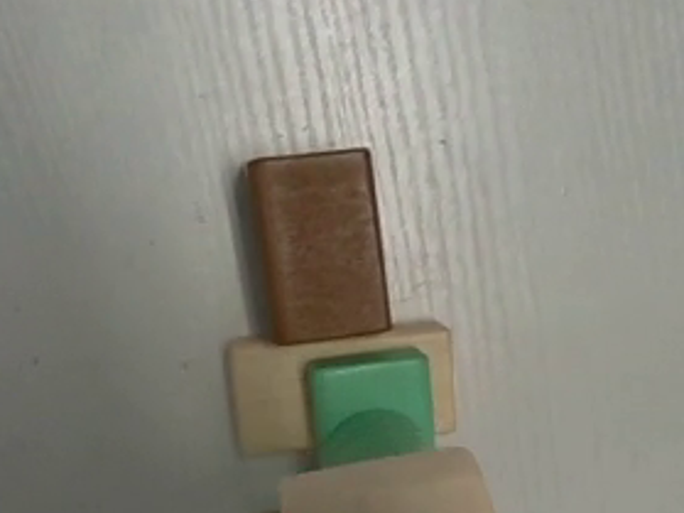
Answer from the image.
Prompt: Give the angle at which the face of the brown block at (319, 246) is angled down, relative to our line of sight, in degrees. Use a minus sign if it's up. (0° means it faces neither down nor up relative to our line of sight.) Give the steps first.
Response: Normal (right, down, forward): (0.08, 0.09, -0.99)
Result: 5

